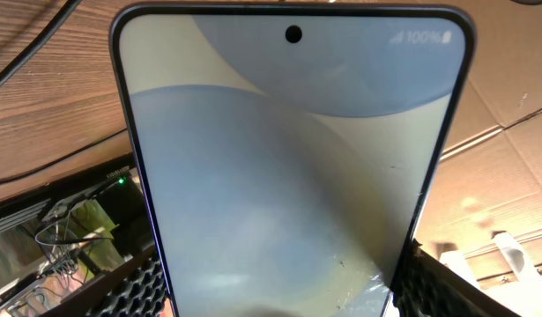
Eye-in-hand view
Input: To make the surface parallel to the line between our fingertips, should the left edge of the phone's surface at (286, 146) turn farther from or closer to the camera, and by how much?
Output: 0°
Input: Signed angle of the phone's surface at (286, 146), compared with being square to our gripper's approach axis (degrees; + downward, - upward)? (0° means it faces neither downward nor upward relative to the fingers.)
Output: 1
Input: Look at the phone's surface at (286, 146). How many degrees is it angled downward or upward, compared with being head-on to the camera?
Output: Down by 25°
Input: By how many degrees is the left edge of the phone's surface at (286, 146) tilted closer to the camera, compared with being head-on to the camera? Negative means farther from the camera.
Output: 3
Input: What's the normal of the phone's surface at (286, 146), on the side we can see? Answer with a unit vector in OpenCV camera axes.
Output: [-0.01, 0.46, -0.89]
